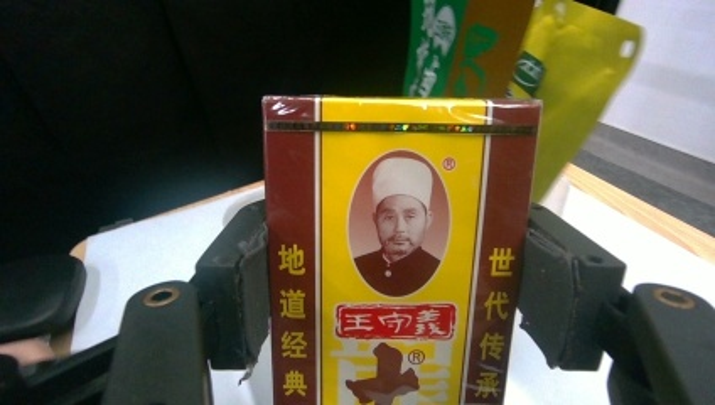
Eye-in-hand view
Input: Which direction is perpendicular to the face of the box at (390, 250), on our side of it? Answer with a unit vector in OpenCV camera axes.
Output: x=0.01, y=0.21, z=-0.98
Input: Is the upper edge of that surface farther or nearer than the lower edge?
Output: nearer
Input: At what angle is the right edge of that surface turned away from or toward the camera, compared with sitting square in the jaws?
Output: 0 deg
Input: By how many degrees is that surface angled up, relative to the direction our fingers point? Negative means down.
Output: 5
